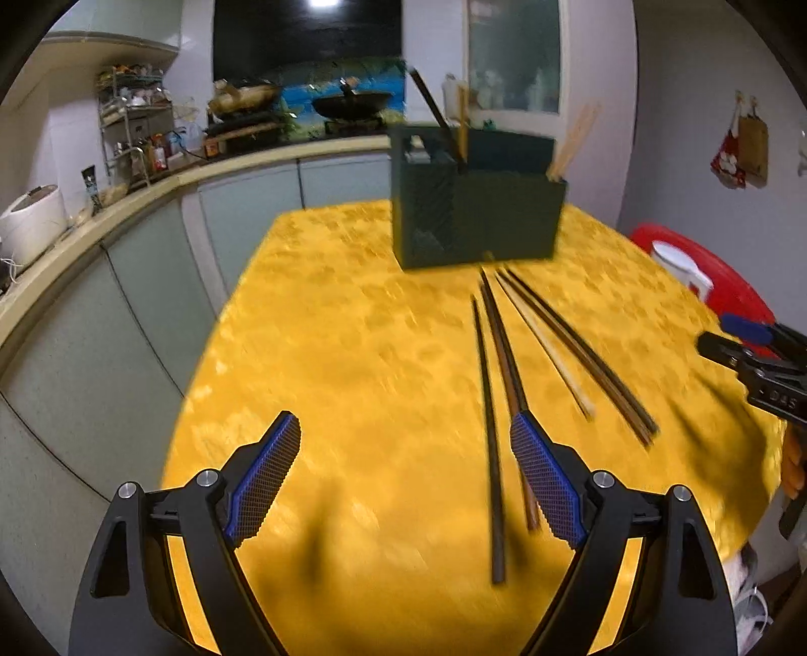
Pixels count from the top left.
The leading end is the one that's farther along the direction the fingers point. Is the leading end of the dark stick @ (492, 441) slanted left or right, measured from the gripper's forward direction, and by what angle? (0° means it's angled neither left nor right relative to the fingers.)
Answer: Right by 6°
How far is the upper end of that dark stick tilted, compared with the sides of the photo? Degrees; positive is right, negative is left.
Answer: -5
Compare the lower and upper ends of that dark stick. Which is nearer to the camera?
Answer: The lower end
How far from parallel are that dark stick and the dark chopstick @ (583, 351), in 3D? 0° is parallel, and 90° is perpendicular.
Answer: 21°
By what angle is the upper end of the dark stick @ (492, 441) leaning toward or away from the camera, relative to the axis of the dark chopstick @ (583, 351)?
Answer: Away from the camera by 8°
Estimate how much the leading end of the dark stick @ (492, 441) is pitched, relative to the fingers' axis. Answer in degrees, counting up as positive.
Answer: 24
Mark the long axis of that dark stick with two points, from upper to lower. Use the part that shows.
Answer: (473, 296) and (498, 584)
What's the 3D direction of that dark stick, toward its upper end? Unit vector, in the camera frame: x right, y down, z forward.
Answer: [0.09, -0.61, 0.78]
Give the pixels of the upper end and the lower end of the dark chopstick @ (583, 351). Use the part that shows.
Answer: (501, 269) and (655, 440)
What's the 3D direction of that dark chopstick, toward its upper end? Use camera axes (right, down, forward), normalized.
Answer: [-0.26, -0.59, 0.76]
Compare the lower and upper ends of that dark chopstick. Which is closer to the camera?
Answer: The lower end
